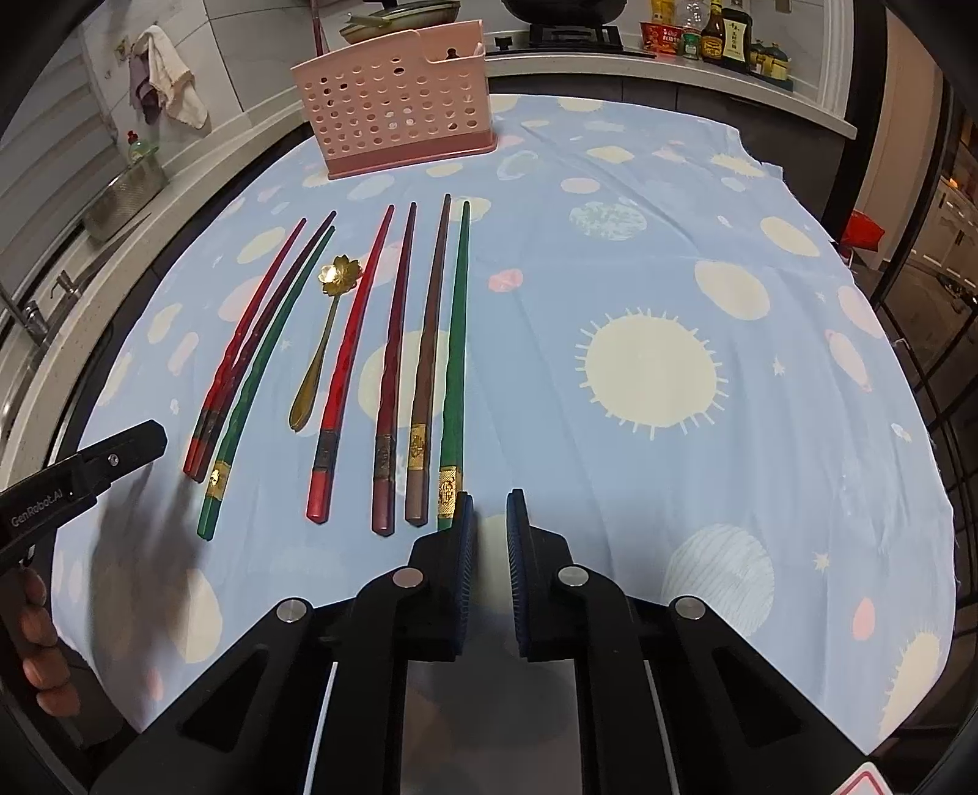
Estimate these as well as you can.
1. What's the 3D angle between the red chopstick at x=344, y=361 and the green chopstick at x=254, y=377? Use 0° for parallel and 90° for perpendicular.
5°.
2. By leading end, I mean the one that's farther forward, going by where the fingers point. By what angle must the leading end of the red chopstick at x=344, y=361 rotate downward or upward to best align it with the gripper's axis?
Turn it downward by 44°.
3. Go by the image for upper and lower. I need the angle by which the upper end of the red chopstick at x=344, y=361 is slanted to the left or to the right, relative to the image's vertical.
To the right by 13°.
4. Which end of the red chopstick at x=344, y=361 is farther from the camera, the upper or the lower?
The upper end.
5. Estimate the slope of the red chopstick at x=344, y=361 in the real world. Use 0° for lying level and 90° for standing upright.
0°.
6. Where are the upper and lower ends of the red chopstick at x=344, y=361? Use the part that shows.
x=392, y=205 and x=316, y=523
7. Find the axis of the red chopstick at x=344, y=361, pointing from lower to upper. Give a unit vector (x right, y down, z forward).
[-0.03, -0.83, 0.55]
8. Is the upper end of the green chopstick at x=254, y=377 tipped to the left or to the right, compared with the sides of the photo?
To the right.
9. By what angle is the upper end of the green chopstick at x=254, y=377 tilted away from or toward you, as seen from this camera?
Away from me by 33°.
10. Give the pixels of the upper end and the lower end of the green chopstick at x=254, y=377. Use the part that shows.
x=332, y=226 and x=204, y=539
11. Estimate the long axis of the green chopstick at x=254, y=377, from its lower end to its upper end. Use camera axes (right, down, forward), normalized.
[0.05, -0.84, 0.54]
